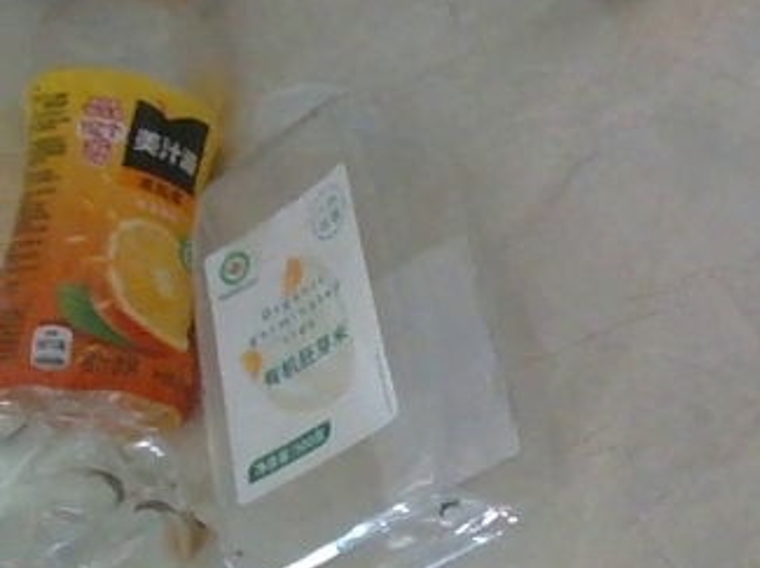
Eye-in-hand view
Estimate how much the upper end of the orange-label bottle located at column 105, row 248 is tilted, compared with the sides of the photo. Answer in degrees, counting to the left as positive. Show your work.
Ends: upper column 113, row 70; lower column 97, row 421
Result: -3
